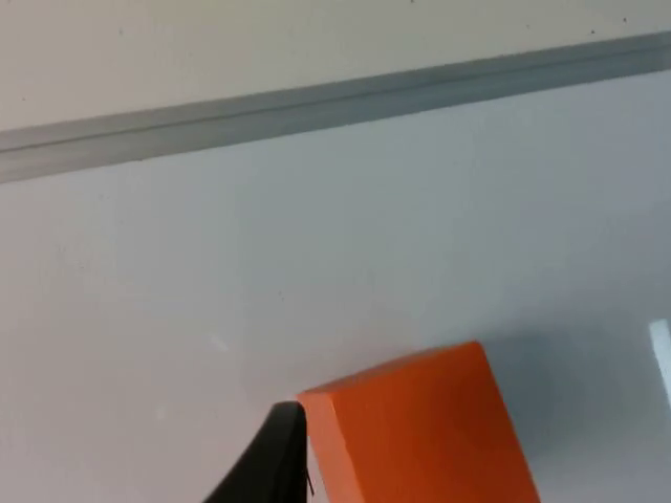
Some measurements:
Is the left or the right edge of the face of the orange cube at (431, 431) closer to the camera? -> the left edge
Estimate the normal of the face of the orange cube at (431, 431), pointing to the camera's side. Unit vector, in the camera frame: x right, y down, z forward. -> [0.24, -0.26, -0.94]
